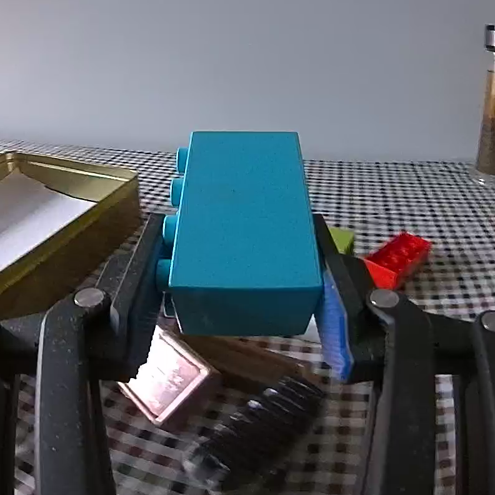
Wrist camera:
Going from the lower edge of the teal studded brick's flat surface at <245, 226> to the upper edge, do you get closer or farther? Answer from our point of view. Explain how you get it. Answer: Normal (right, down, forward): (0.03, -0.57, -0.82)
Result: farther
